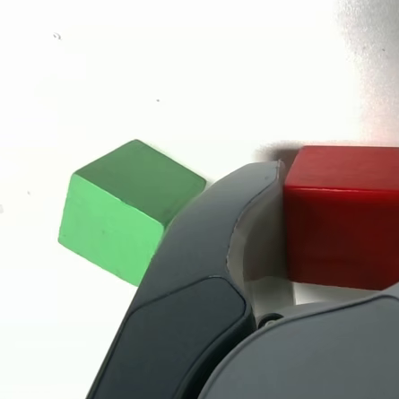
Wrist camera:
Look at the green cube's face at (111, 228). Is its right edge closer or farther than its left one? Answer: closer
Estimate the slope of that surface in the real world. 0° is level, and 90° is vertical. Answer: 3 degrees
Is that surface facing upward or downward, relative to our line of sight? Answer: down
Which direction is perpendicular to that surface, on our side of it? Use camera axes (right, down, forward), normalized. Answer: x=-0.38, y=0.44, z=-0.81
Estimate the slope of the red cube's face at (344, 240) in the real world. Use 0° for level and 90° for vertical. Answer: 1 degree
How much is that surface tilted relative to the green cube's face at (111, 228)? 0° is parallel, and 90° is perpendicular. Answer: 2 degrees
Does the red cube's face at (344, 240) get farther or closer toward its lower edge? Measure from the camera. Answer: farther
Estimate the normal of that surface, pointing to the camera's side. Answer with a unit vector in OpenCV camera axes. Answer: x=-0.42, y=0.45, z=-0.79
